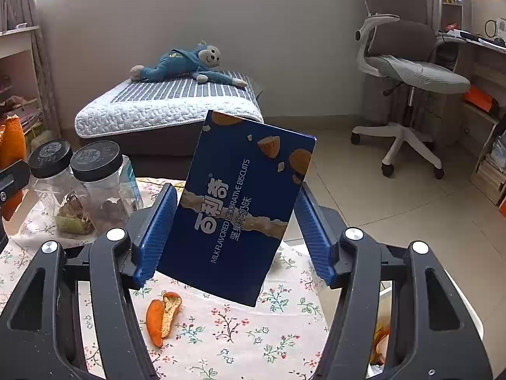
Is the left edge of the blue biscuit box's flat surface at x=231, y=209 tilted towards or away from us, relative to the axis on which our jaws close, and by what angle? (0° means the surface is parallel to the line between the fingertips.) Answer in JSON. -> {"direction": "away", "degrees": 7}
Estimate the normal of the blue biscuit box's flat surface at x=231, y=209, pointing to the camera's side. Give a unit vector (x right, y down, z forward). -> (-0.06, 0.03, -1.00)
